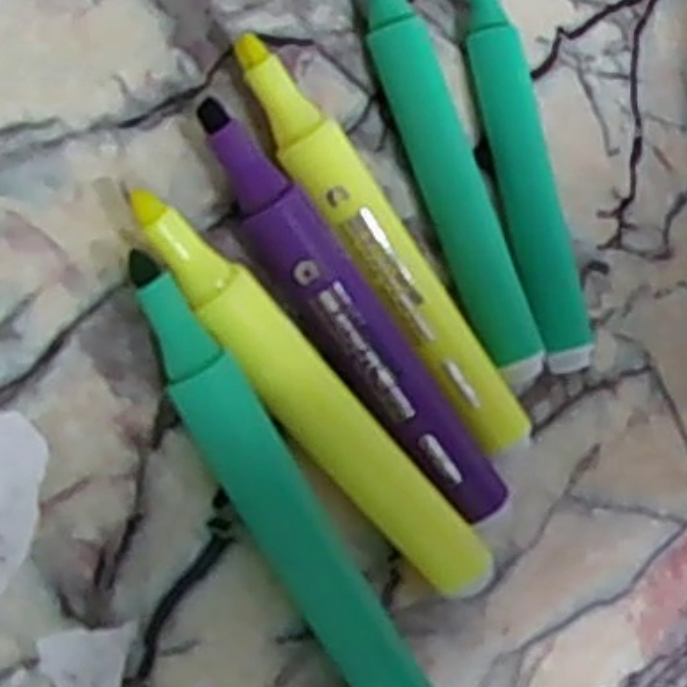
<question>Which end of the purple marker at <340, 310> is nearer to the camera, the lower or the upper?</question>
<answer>Upper.</answer>
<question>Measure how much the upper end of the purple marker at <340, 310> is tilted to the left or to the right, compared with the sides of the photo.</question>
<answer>Left by 35°.</answer>
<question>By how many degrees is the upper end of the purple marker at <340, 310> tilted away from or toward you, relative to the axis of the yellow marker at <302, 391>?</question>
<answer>Away by 5°.</answer>
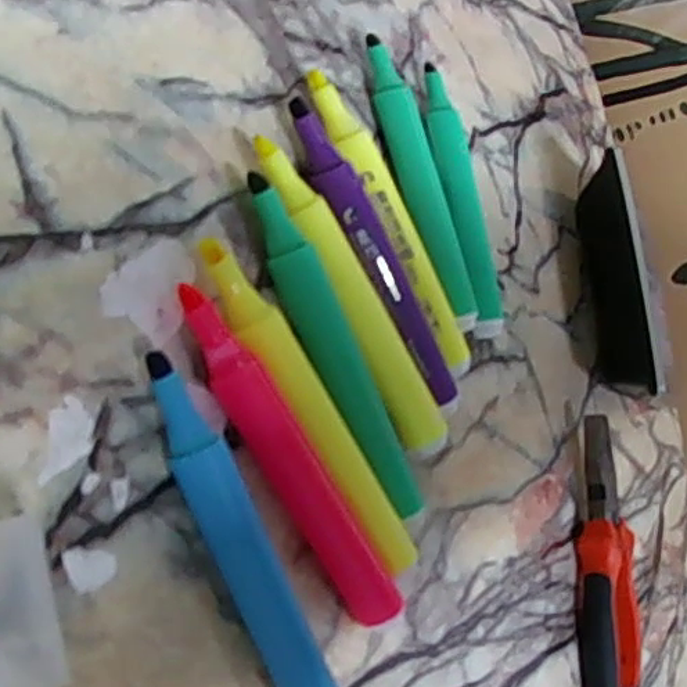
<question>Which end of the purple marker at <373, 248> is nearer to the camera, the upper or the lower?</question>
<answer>Upper.</answer>
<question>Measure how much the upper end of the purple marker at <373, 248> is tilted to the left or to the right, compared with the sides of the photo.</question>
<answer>Left by 28°.</answer>
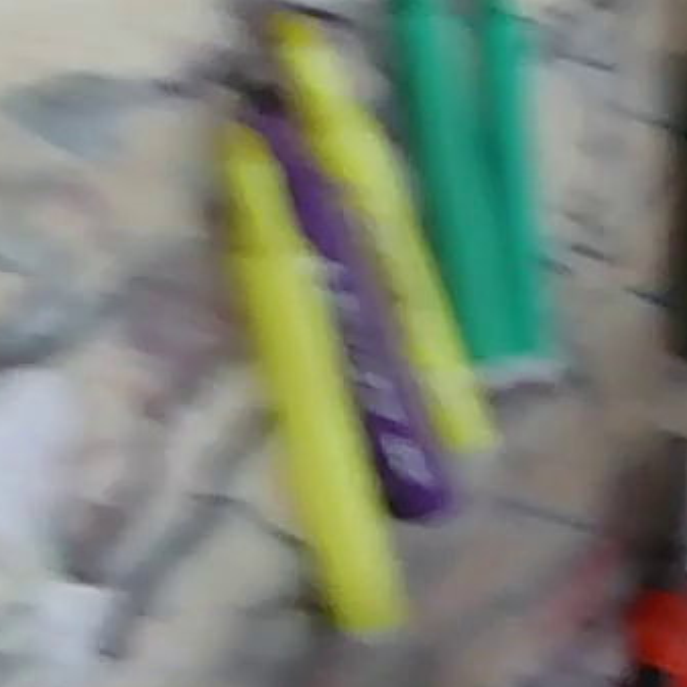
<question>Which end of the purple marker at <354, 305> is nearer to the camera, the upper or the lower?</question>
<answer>Upper.</answer>
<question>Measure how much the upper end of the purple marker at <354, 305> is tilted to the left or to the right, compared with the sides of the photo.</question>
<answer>Left by 21°.</answer>
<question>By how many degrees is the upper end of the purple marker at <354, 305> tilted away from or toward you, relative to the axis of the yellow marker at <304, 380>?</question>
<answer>Toward by 6°.</answer>
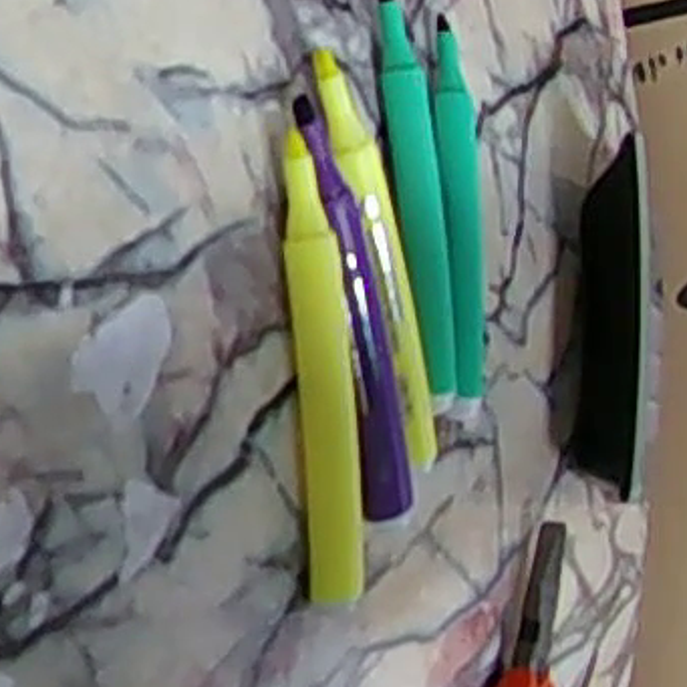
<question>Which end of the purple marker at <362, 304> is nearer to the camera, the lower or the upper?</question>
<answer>Upper.</answer>
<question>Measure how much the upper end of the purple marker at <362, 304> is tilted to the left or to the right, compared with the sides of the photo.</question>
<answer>Left by 11°.</answer>
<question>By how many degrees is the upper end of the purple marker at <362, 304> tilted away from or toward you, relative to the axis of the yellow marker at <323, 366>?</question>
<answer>Toward by 9°.</answer>
